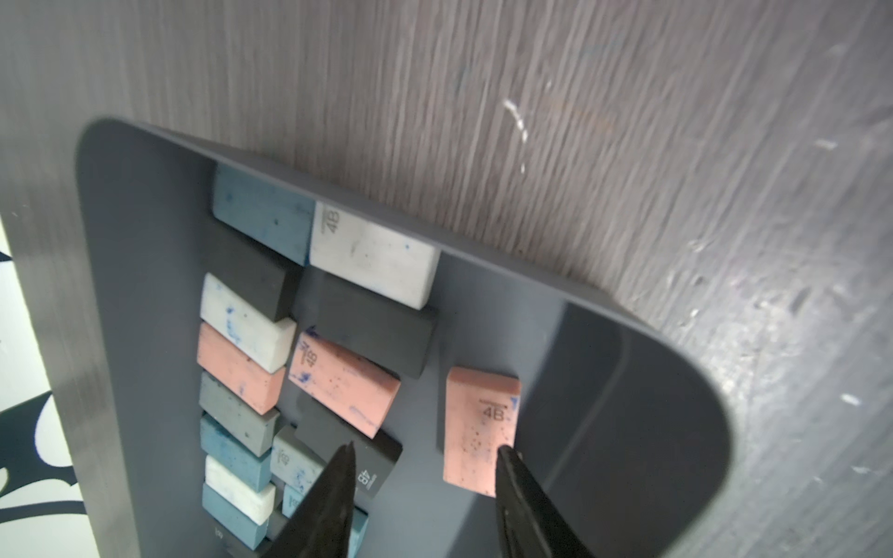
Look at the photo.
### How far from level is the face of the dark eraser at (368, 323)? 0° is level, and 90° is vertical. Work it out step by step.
Normal (right, down, forward): (-0.26, 0.28, -0.93)
Up: (-0.30, 0.30, -0.91)
Result: 3°

